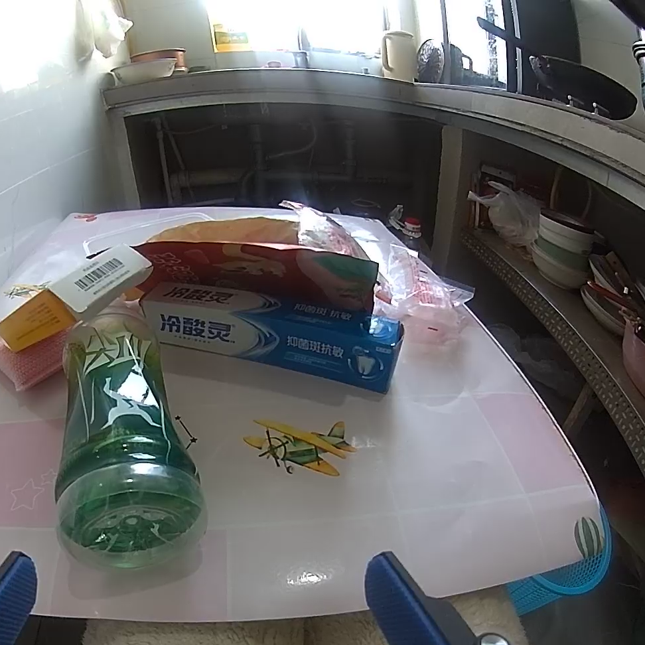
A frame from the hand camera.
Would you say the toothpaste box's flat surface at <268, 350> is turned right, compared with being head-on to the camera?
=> No.
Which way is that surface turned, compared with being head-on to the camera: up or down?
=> Down.
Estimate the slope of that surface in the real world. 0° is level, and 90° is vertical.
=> 87 degrees.
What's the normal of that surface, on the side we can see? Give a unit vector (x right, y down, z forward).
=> [-0.22, 0.48, -0.85]
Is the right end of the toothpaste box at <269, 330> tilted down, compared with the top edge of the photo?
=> Yes.
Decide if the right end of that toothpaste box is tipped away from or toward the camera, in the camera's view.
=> Toward.
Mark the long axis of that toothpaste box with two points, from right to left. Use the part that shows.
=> <397, 362> and <139, 307>
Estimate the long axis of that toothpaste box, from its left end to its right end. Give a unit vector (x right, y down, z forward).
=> [0.97, 0.21, -0.14]
